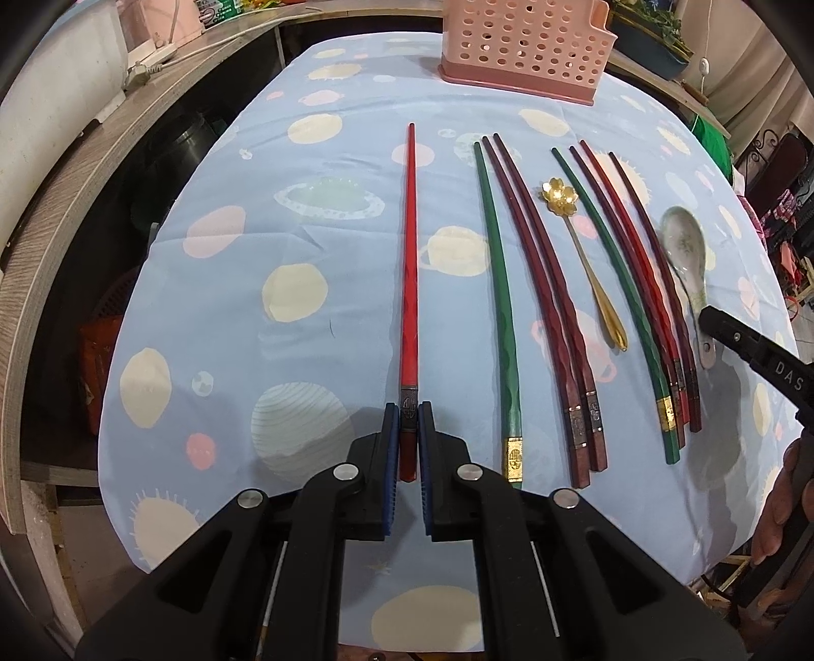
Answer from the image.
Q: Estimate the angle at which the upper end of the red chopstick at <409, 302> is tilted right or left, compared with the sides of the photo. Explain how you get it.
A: Ends: upper <411, 123>; lower <408, 482>
Result: right by 1°
